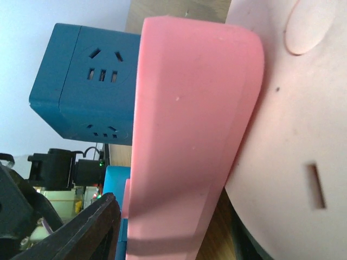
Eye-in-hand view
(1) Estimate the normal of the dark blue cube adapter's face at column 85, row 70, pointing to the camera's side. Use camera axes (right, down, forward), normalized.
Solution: (0.12, -0.39, -0.91)
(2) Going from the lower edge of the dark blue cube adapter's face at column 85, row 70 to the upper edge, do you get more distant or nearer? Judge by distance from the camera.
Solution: More distant.
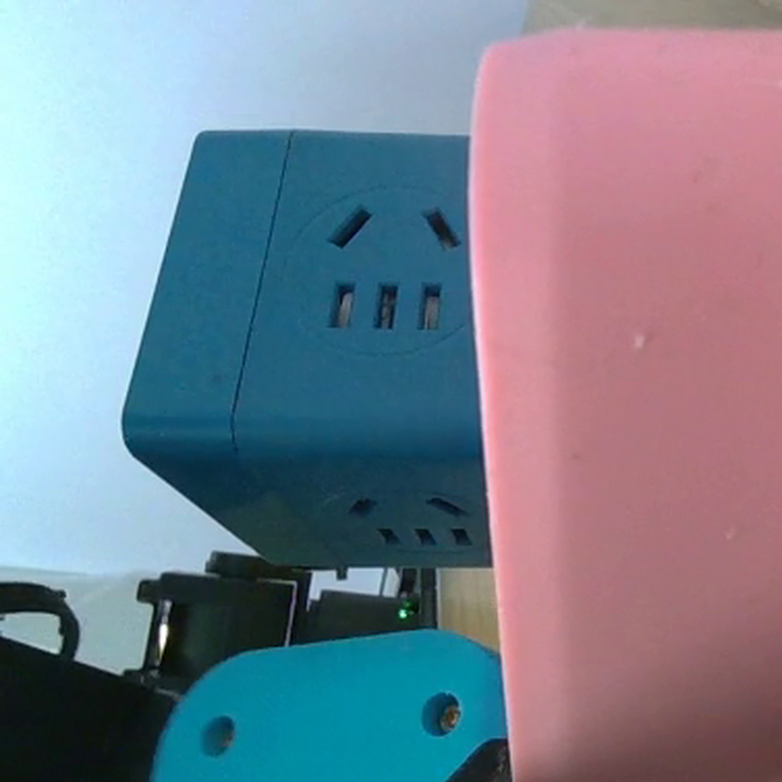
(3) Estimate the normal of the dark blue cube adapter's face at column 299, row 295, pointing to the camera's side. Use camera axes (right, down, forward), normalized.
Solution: (-0.25, -0.44, -0.86)
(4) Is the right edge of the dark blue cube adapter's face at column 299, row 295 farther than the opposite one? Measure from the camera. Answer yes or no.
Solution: No.
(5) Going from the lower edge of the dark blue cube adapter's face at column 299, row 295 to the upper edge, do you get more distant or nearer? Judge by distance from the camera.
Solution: More distant.
